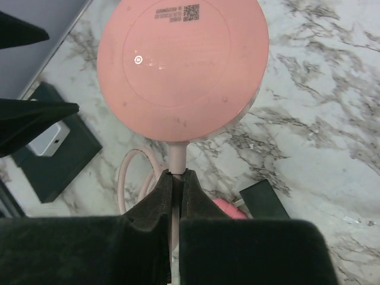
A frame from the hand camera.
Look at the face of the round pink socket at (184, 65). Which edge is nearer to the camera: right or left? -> right
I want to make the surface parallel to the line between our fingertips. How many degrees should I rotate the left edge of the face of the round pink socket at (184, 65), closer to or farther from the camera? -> turn it 12° closer to the camera
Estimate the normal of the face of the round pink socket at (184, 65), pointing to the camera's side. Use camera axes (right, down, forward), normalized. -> (-0.22, -0.07, -0.97)
